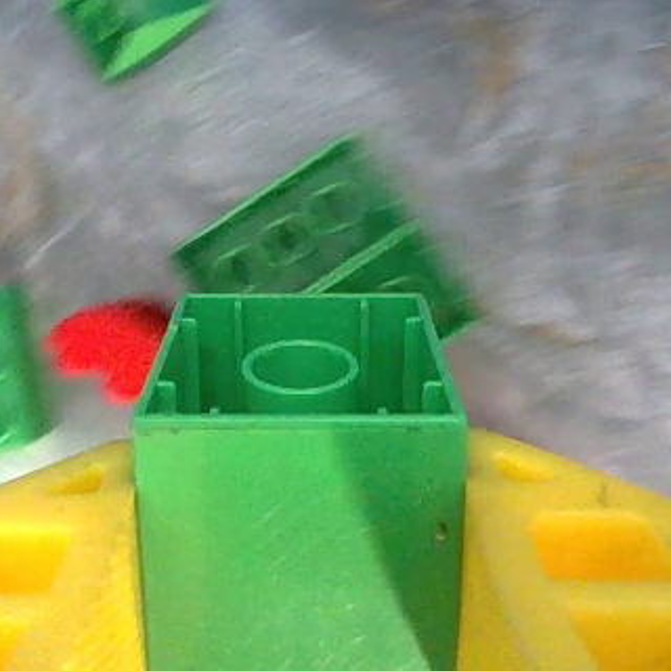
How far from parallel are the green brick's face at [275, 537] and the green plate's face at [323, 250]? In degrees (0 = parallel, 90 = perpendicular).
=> 17 deg
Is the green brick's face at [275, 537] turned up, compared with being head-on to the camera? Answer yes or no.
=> no
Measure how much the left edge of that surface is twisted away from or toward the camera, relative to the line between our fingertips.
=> 0 deg
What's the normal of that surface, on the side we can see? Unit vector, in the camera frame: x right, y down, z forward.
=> (0.05, 0.33, -0.94)
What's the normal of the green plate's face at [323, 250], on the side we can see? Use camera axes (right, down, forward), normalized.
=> (-0.11, 0.09, -0.99)
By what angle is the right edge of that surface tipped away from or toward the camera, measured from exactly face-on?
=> toward by 7 deg
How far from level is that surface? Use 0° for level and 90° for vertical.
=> 3 deg
